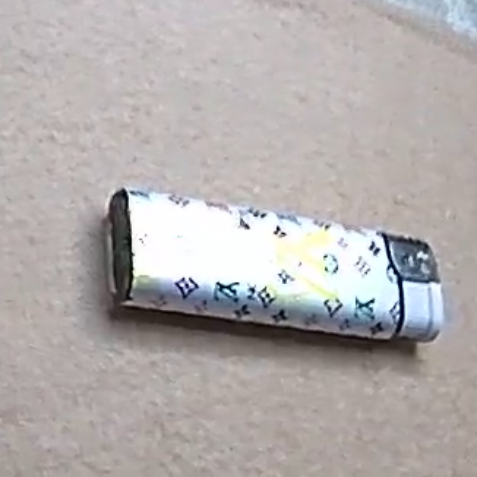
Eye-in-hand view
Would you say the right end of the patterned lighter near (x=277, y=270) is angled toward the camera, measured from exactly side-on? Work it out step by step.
Ends: right (x=447, y=298); left (x=103, y=245)
Axis, left to right (right, down, forward): (0.87, 0.13, 0.47)
Result: no
